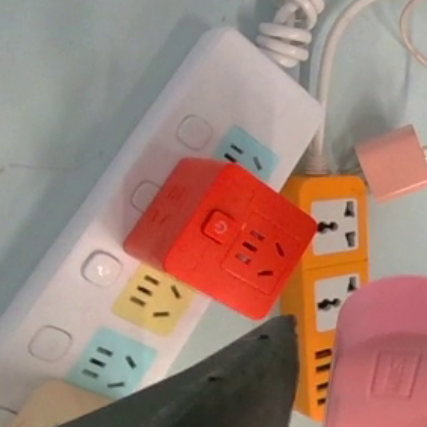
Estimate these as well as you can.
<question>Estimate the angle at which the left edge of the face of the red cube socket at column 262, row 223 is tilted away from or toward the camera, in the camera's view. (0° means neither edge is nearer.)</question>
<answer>27° toward the camera.</answer>
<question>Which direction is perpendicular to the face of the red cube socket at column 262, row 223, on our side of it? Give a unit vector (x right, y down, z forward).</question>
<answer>x=0.38, y=0.09, z=-0.92</answer>
